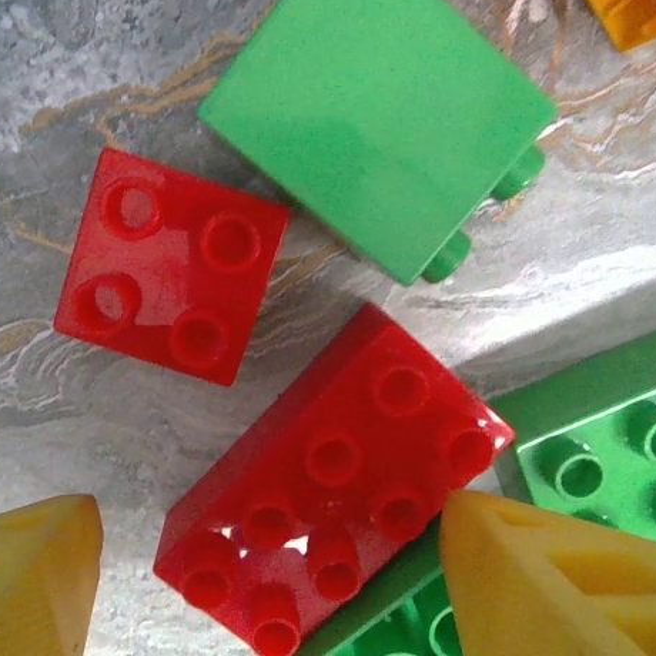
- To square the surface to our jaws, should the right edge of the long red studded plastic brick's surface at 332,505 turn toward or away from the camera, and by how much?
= turn it 2 degrees away from the camera
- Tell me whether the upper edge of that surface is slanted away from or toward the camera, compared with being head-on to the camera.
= toward
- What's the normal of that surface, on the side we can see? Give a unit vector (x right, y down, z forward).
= [0.07, 0.23, -0.97]
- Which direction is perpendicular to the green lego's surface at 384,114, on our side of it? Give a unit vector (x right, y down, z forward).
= [0.13, 0.23, -0.97]
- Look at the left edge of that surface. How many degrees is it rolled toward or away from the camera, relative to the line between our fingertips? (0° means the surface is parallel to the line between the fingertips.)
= 1 degree toward
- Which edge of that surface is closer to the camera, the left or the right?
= left
